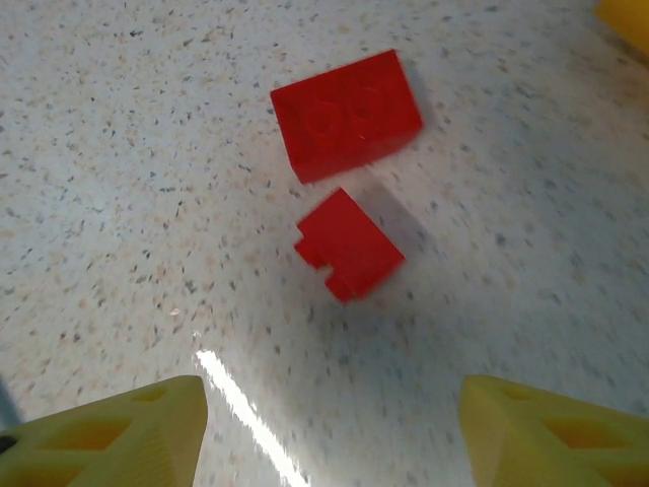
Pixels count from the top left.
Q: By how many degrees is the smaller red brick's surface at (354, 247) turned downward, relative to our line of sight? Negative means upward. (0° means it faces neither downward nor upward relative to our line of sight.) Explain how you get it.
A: Normal (right, down, forward): [-0.14, -0.15, -0.98]
Result: -8
